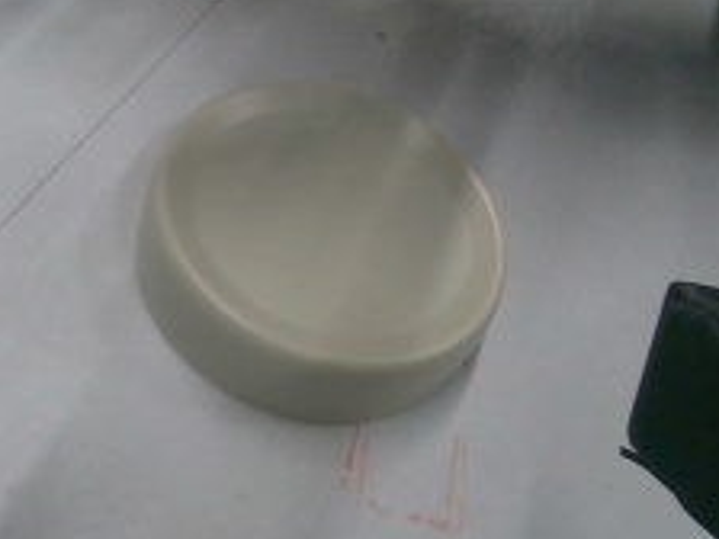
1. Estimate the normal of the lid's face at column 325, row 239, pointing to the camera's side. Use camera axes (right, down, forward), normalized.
(0.33, -0.58, -0.74)
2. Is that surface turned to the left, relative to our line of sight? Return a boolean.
False
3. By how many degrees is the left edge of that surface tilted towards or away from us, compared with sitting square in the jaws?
Towards by 11 degrees
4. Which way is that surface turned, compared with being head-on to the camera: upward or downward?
Up
